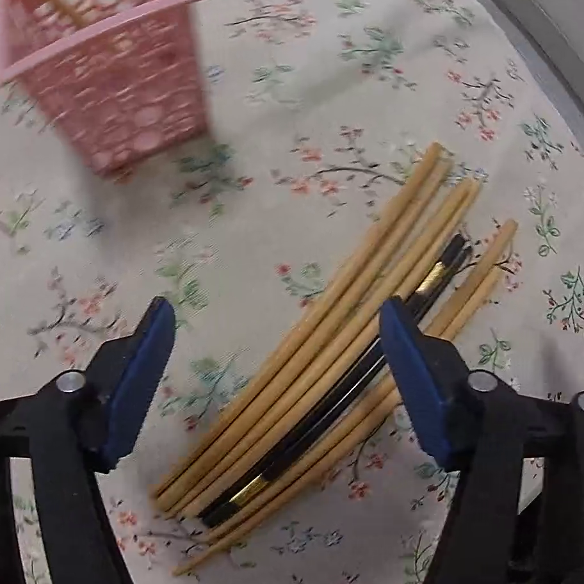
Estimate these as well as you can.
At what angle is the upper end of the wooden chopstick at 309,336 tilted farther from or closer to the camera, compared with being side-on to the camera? farther from the camera by 7 degrees
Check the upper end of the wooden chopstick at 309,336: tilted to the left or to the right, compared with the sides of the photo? to the right
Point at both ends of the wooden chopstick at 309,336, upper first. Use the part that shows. 444,148 and 156,505
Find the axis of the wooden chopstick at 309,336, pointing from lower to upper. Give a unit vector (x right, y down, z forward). (0.62, -0.77, 0.15)
